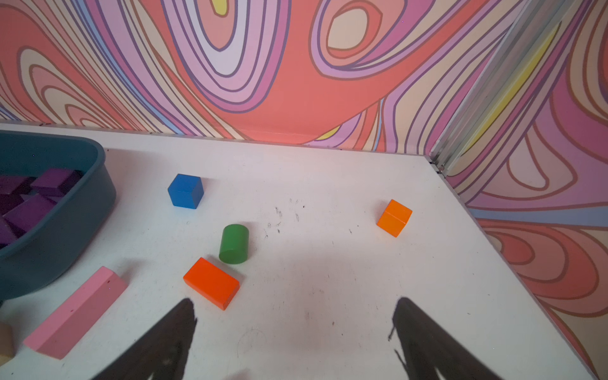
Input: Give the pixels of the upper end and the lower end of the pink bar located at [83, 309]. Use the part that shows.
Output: [116, 273] and [41, 353]
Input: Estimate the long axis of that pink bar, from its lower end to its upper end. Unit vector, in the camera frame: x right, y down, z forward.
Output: [0.32, -0.65, 0.69]
